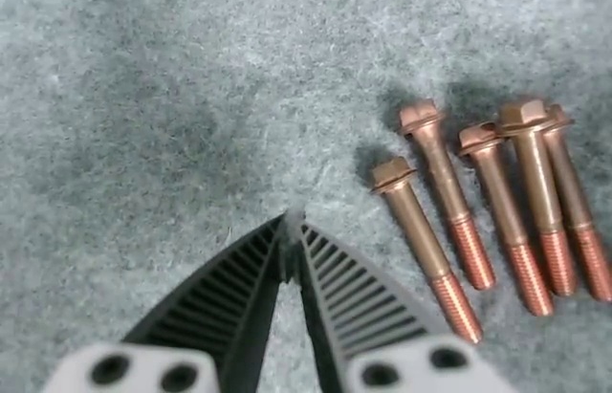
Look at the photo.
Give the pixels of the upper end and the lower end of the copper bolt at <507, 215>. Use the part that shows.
<476, 124> and <541, 316>
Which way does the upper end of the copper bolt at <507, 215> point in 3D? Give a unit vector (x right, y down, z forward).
(-0.31, -0.95, -0.03)
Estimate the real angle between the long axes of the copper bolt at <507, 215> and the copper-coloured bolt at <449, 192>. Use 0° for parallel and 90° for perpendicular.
2 degrees
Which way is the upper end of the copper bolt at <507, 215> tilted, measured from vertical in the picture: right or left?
Left
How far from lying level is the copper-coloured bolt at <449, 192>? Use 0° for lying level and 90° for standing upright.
5 degrees
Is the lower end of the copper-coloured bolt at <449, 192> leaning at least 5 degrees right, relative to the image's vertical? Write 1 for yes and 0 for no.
1
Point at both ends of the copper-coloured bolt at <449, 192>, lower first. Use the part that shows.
<486, 289> and <416, 103>
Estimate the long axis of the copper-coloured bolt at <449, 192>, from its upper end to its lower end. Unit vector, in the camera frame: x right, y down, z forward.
(0.34, 0.94, 0.02)
